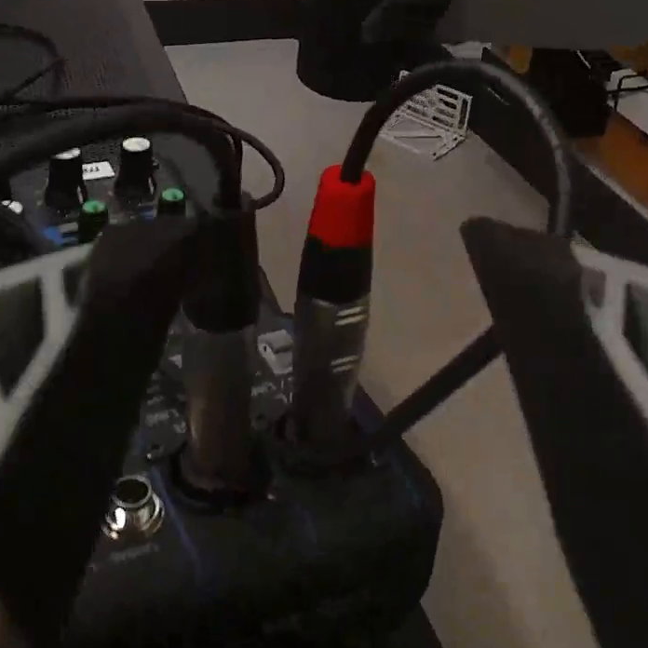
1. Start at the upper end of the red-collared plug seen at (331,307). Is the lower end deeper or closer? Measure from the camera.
Deeper
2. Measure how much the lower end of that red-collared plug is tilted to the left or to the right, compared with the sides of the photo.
Left by 6°
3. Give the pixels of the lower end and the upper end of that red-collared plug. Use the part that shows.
(315,456) and (346,167)
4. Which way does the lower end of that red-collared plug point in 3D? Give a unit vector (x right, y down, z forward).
[-0.09, 0.83, 0.54]
